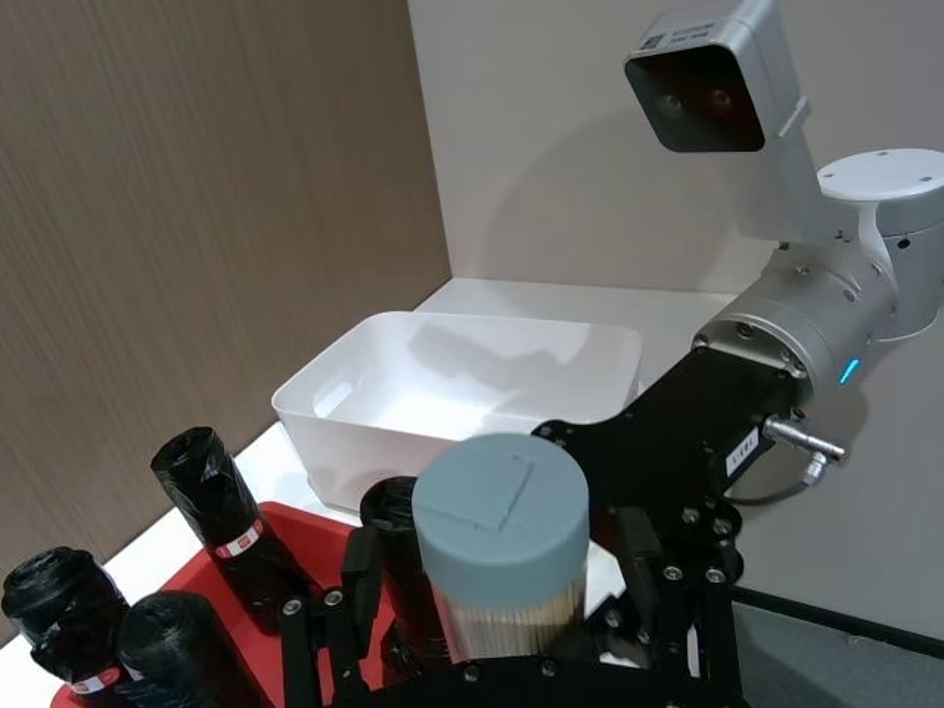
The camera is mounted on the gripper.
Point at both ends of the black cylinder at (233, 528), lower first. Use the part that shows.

(295, 617) and (172, 439)

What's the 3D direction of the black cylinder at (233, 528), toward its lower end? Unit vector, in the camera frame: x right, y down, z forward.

(0.31, 0.84, 0.44)

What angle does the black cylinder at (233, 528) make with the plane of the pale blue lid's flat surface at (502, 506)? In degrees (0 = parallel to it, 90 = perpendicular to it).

79°.

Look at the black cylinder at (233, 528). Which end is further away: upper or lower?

The lower end.

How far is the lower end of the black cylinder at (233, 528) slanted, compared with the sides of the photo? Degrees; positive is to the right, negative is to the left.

35

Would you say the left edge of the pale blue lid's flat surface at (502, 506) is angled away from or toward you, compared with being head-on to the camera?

Away from me.

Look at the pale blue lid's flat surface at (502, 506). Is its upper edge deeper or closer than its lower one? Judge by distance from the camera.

Deeper.

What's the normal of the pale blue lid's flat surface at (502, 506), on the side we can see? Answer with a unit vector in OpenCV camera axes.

(-0.19, -0.79, -0.58)

